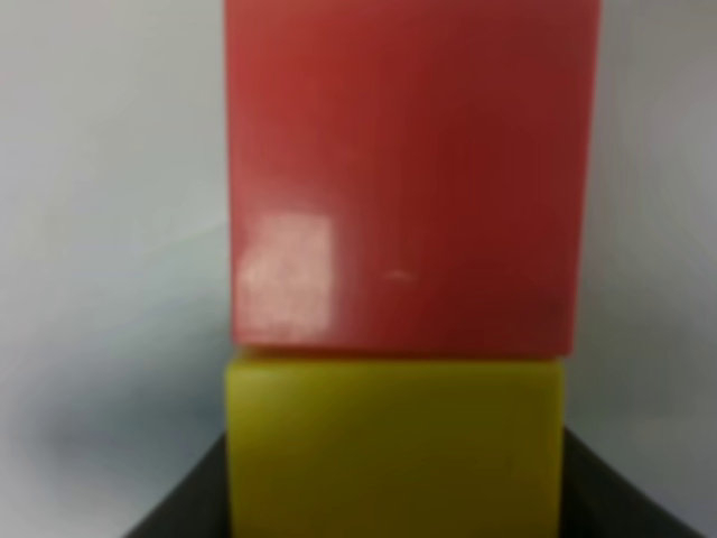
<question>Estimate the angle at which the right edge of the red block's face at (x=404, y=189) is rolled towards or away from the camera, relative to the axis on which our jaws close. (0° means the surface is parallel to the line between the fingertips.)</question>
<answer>2° towards.</answer>
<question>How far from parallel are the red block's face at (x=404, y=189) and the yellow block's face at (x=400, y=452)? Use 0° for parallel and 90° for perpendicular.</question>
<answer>1°.</answer>
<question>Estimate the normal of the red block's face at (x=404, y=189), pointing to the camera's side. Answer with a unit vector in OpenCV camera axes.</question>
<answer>(-0.03, 0.15, -0.99)</answer>
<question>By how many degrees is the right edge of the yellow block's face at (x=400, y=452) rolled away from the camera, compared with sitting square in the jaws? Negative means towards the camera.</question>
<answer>-2</answer>
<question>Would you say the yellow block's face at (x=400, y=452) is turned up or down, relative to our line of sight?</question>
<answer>Down.</answer>
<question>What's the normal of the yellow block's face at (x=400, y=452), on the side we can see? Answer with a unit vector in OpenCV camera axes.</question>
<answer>(-0.02, 0.13, -0.99)</answer>
